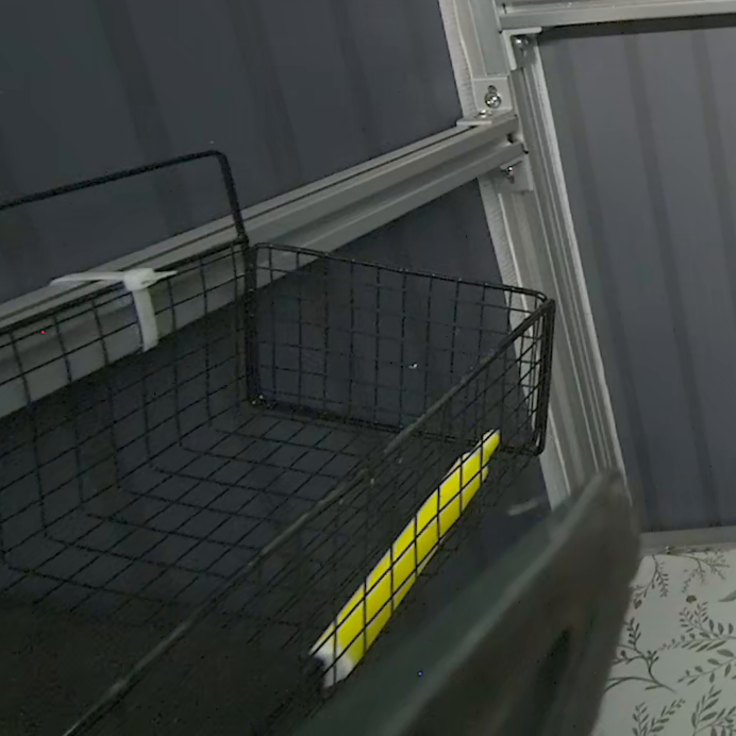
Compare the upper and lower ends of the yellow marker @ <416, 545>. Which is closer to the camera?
lower

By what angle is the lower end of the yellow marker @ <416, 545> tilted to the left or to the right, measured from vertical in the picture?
36° left

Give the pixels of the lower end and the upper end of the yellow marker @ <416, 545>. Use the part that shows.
<317, 681> and <498, 432>

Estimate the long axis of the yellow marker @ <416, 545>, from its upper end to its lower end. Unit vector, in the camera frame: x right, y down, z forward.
x=-0.45, y=0.44, z=-0.78

